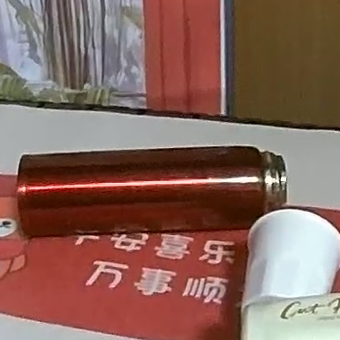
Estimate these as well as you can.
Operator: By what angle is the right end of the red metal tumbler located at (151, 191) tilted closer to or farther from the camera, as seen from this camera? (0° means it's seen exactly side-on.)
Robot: 0 degrees
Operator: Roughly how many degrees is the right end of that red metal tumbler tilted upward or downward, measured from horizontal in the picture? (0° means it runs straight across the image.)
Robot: 4 degrees up
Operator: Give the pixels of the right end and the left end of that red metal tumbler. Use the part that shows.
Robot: (286, 182) and (17, 201)
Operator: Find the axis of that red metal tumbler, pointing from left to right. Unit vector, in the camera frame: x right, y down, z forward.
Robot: [1.00, -0.07, 0.02]
